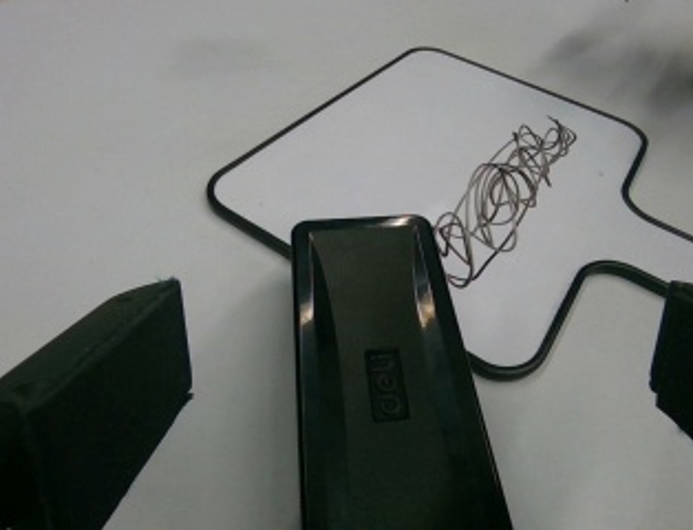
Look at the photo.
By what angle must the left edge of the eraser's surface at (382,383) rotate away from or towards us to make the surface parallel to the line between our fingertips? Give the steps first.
Normal (right, down, forward): x=0.03, y=-0.64, z=-0.76
Line between the fingertips: x=1.00, y=0.00, z=-0.06
Result: turn it away from us by 5 degrees
